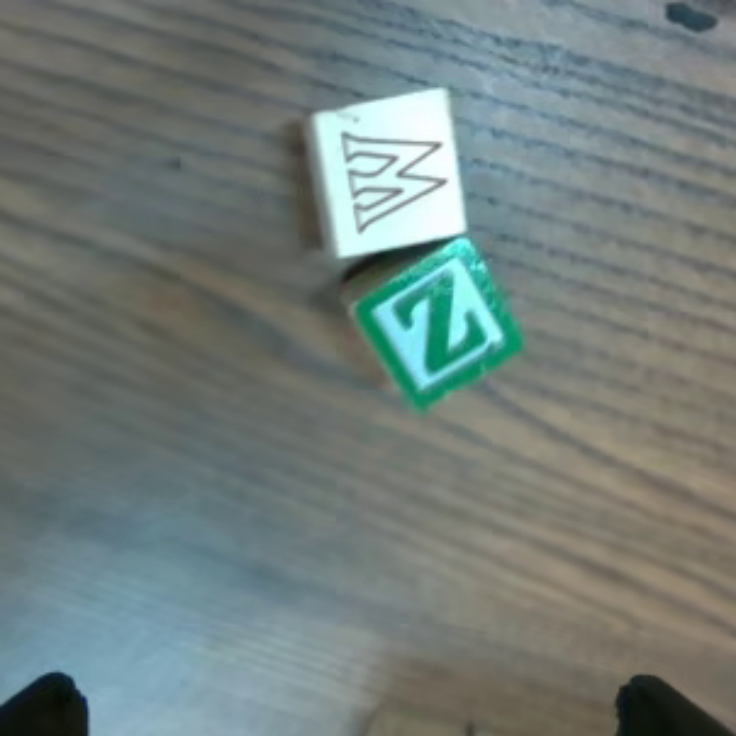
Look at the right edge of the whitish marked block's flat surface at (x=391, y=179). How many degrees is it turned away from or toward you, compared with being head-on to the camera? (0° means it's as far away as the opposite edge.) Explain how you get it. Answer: Normal (right, down, forward): (0.10, 0.22, -0.97)
Result: 7 degrees away
